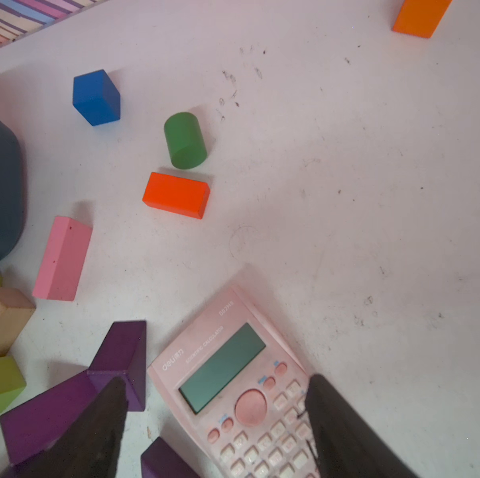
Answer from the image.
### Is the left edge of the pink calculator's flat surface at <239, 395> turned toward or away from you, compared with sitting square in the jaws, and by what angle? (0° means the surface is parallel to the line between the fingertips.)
9 degrees away from me

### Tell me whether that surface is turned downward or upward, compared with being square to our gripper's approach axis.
upward

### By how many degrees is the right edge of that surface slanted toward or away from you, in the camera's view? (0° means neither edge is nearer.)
4 degrees toward me

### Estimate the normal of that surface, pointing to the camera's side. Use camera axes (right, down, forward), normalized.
x=-0.07, y=-0.20, z=-0.98

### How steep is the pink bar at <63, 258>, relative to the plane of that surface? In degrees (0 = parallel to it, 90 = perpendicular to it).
2 degrees

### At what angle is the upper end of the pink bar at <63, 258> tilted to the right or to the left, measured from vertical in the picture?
16 degrees to the right

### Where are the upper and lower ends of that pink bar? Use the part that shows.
<74, 219> and <51, 300>

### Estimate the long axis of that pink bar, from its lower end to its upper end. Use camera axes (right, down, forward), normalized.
x=0.16, y=-0.96, z=0.23

